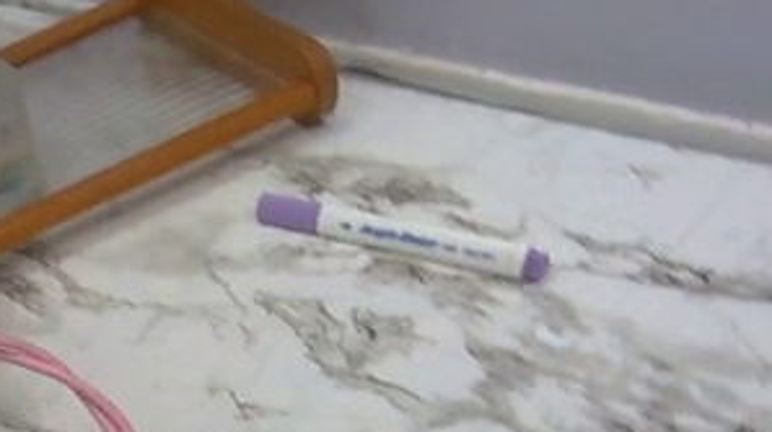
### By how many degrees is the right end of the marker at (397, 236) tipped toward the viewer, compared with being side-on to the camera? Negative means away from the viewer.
20

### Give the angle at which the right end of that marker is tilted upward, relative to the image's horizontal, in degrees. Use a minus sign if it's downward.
-12

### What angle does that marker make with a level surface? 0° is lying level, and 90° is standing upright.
0°.

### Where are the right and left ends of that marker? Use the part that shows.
(549, 270) and (258, 206)

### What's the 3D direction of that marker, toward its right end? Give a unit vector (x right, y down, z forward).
[0.91, 0.23, -0.35]

